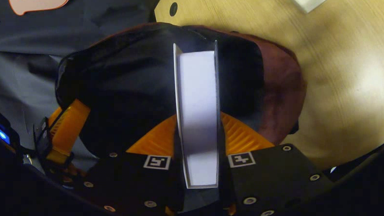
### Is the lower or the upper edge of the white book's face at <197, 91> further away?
the lower edge

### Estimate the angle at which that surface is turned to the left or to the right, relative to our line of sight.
4 degrees to the left

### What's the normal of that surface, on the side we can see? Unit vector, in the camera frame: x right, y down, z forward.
[-0.11, 0.26, -0.96]

